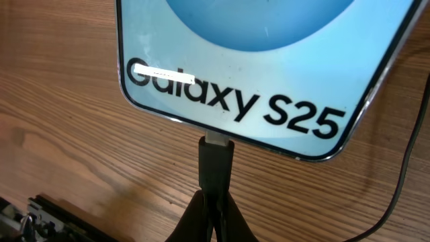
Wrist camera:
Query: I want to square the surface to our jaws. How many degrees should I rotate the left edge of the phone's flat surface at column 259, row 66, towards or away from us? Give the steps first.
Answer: Normal (right, down, forward): (-0.31, 0.34, -0.89)
Line between the fingertips: (1.00, 0.01, 0.00)
Result: Turn it 18 degrees towards us.
